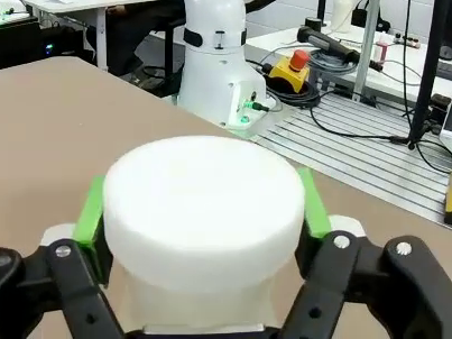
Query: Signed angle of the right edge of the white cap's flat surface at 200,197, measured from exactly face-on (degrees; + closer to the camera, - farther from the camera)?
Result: 5
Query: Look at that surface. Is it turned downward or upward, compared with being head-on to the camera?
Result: Up
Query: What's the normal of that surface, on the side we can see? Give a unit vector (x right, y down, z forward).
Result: (-0.02, -0.82, -0.57)
